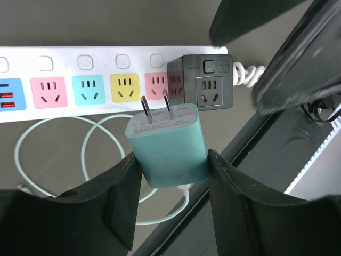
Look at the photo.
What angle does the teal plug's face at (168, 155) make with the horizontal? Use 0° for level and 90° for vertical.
30°.
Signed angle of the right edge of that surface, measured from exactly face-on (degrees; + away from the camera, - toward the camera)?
-2
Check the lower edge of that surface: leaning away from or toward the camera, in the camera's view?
Away.
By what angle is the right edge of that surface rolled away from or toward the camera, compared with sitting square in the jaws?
0°.
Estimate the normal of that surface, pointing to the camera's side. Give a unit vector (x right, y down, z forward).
x=-0.02, y=0.55, z=-0.83
